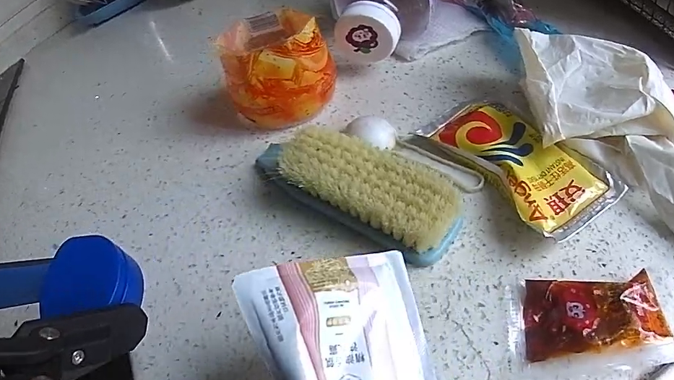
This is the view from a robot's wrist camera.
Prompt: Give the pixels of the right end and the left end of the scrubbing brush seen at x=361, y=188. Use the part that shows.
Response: x=456, y=236 and x=263, y=144

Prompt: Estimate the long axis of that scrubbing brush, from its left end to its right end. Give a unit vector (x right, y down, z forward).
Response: x=0.81, y=0.40, z=-0.43

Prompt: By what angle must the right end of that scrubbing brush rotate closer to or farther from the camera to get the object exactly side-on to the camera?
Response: turn it 24 degrees farther from the camera

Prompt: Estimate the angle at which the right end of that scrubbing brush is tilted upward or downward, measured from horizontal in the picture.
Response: 26 degrees downward

